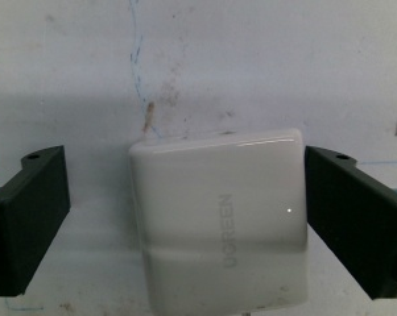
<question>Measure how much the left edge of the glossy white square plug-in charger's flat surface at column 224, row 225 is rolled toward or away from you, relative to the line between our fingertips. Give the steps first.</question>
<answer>Normal (right, down, forward): (0.14, 0.13, -0.98)
Line between the fingertips: (0.99, 0.00, 0.14)
Result: 0°.</answer>
